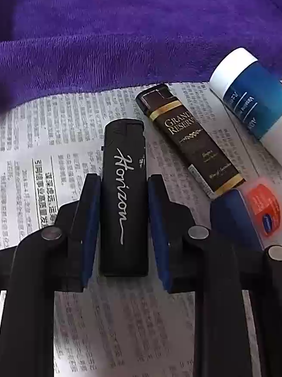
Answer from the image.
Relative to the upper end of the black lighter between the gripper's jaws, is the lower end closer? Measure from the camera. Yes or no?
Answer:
yes
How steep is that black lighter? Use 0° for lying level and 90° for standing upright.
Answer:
5°
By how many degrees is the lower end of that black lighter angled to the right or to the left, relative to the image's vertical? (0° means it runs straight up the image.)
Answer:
0°
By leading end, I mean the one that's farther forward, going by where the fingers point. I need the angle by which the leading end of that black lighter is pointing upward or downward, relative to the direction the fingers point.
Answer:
upward by 43°
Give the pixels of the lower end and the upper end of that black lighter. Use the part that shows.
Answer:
[126, 277] and [124, 118]
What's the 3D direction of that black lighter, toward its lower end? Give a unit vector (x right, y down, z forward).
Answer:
[0.03, 0.96, -0.27]
